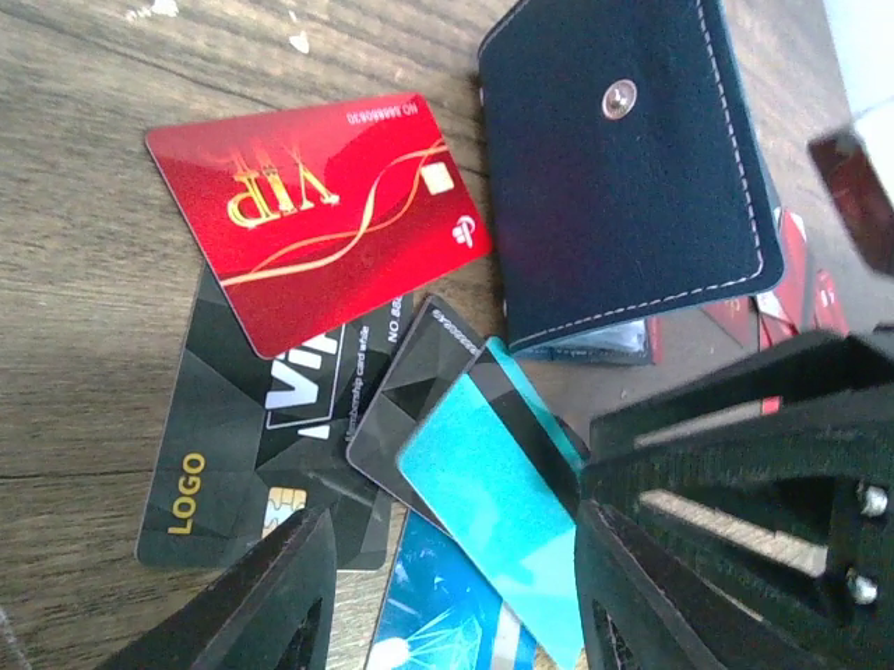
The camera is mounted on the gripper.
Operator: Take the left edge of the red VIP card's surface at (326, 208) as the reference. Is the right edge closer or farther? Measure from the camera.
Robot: farther
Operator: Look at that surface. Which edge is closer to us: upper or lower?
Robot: the lower edge
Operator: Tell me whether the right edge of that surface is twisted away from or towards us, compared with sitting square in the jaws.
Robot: away from us
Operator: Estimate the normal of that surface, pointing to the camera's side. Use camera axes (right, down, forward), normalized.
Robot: [0.61, -0.23, -0.76]
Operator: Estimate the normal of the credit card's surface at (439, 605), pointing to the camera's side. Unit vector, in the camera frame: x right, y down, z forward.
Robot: [0.62, -0.20, -0.76]
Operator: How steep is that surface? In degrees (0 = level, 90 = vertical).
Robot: 1°
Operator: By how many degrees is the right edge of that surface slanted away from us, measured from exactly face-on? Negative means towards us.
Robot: 39
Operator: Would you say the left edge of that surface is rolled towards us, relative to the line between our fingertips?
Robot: yes
